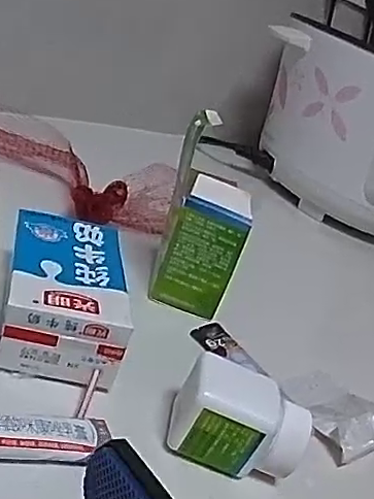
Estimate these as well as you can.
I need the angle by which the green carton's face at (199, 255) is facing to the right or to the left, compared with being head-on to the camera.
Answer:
Left by 3°
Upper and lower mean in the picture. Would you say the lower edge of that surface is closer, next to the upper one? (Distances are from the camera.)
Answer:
No
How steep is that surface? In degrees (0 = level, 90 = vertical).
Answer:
90°
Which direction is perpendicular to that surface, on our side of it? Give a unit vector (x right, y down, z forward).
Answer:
(-0.06, 0.41, -0.91)
